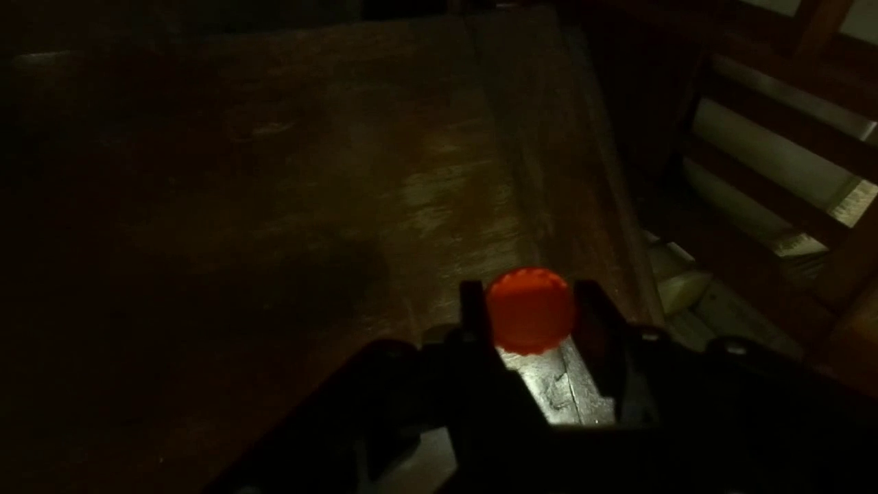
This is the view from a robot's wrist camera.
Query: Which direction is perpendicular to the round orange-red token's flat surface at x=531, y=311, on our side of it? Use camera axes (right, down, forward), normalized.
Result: x=0.03, y=-0.15, z=-0.99
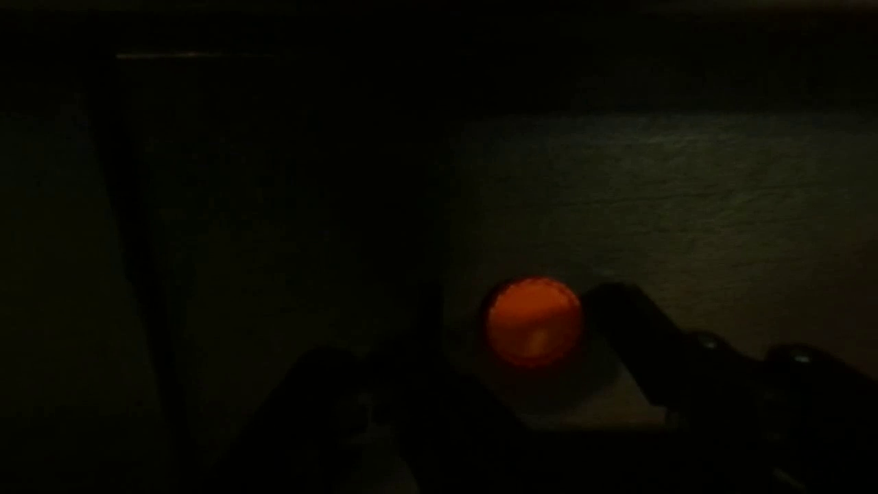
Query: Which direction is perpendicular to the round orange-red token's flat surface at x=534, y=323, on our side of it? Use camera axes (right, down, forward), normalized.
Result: x=0.05, y=0.21, z=-0.98
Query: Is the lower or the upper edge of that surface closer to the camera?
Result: upper
